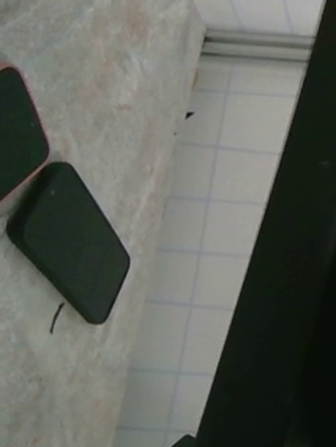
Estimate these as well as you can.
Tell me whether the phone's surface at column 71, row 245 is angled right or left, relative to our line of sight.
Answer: right
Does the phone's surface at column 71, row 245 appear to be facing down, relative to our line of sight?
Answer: yes
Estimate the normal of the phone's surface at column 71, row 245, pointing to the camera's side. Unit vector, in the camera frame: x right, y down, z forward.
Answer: [0.91, 0.10, -0.40]
